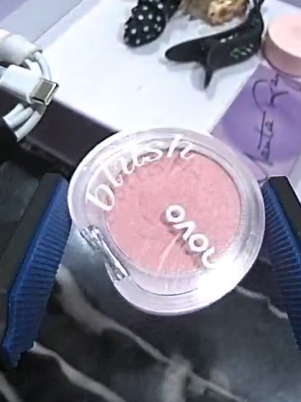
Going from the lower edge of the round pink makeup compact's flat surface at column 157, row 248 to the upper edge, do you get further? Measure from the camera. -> yes
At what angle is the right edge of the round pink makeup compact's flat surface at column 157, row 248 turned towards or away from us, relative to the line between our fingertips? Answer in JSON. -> {"direction": "towards", "degrees": 2}
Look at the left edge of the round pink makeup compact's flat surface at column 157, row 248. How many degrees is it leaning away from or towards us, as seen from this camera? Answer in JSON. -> {"direction": "away", "degrees": 3}
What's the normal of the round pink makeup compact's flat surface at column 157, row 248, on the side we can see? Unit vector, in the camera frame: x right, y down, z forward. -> x=-0.06, y=-0.34, z=-0.94
